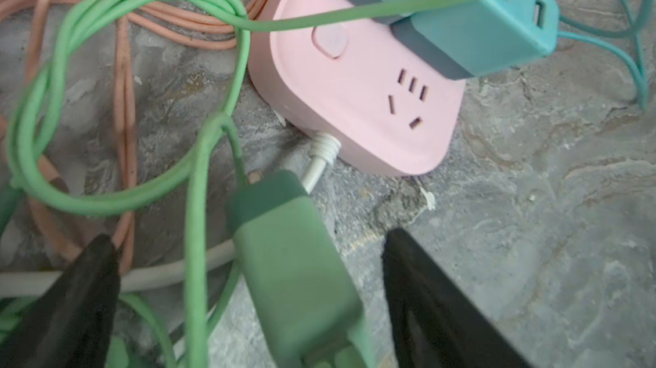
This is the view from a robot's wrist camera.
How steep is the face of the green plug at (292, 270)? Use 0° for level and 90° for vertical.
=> 40 degrees
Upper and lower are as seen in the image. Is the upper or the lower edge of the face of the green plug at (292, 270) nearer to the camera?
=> the lower edge
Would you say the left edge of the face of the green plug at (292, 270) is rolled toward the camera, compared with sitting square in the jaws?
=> no
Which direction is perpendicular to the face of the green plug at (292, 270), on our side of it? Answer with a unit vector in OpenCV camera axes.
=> (-0.01, -0.42, -0.91)
